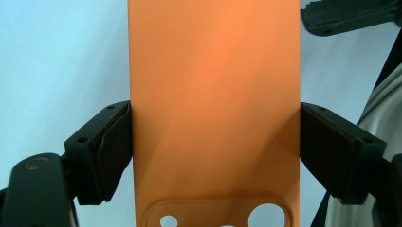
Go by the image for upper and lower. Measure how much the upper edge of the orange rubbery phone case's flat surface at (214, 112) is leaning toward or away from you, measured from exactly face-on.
toward by 3°
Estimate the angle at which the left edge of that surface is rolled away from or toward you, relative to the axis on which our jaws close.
toward by 1°
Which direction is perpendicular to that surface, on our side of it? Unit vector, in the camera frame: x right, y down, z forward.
(0.03, 0.05, -1.00)
